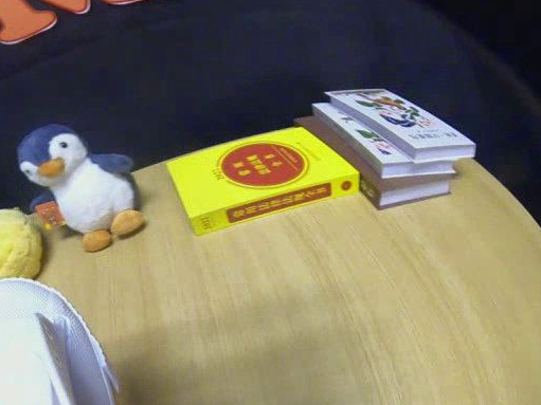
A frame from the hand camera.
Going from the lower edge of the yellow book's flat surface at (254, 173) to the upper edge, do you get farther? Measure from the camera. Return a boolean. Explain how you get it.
Normal (right, down, forward): [-0.10, -0.75, -0.65]
Result: true
